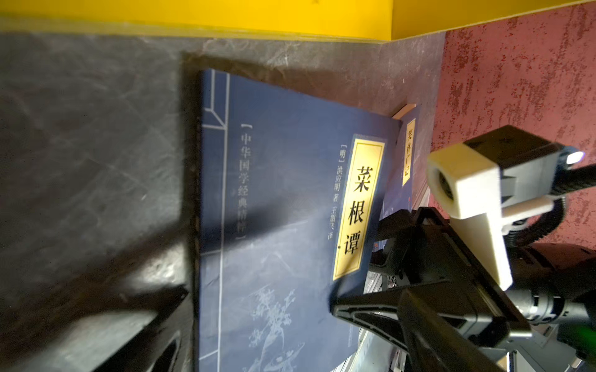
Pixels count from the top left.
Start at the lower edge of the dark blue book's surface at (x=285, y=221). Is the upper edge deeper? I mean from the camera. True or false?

False

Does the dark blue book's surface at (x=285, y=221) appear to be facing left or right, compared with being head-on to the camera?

Right

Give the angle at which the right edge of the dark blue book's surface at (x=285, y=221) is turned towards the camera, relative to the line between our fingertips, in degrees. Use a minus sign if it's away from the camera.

-36

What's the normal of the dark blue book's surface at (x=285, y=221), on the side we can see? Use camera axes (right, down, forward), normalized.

x=0.61, y=0.21, z=-0.76

